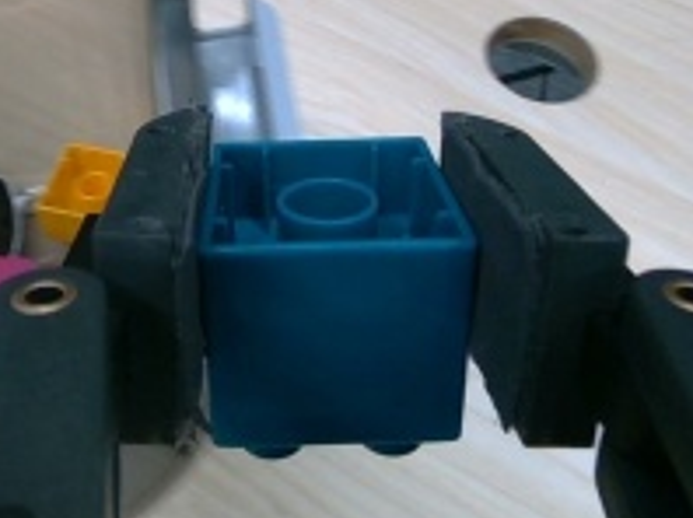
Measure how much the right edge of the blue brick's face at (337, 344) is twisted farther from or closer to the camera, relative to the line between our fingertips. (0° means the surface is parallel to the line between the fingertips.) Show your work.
Normal (right, down, forward): (0.11, 0.46, -0.88)
Line between the fingertips: (0.99, -0.01, 0.12)
Result: 0 degrees
